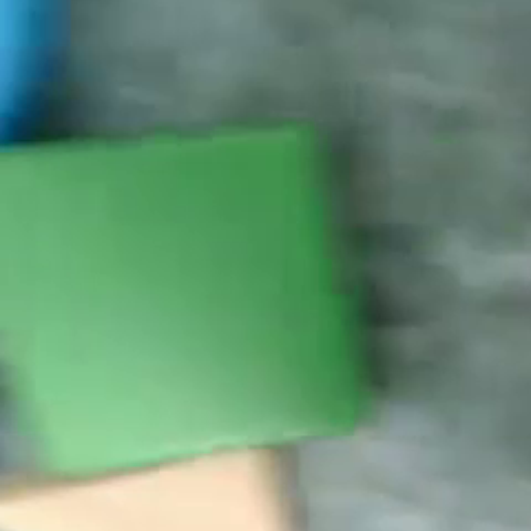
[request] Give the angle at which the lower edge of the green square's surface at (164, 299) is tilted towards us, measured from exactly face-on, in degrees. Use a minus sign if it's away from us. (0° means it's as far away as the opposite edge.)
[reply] -17
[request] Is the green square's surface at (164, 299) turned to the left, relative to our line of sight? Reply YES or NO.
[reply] YES
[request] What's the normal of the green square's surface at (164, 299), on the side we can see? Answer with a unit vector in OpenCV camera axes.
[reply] [-0.24, 0.24, -0.94]
